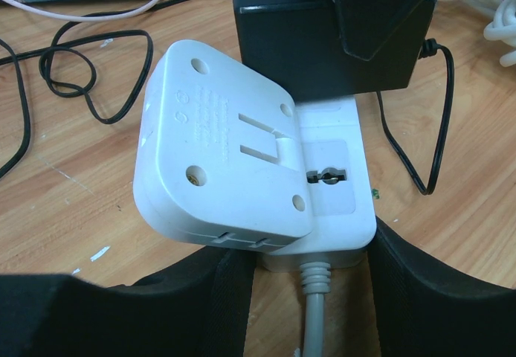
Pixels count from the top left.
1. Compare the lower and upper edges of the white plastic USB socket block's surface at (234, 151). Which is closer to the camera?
The lower edge.
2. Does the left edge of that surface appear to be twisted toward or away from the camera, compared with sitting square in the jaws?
Toward the camera.
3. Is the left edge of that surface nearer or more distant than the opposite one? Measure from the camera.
Nearer.
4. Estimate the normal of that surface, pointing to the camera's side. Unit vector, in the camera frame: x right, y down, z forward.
[0.53, -0.45, -0.72]
